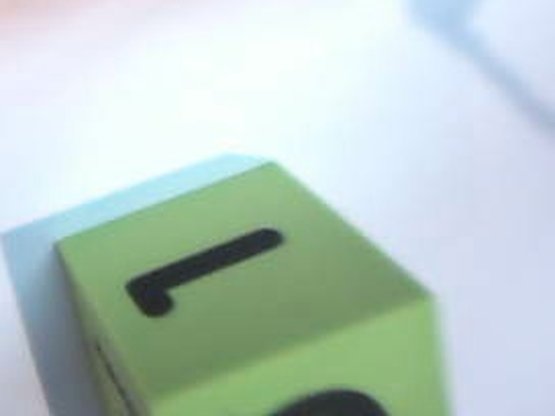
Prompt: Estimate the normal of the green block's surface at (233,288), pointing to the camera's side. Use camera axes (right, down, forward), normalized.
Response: [-0.11, -0.81, -0.57]

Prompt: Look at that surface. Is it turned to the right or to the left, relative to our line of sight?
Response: To the left

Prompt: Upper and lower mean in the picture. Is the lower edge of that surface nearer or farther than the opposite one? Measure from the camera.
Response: Nearer

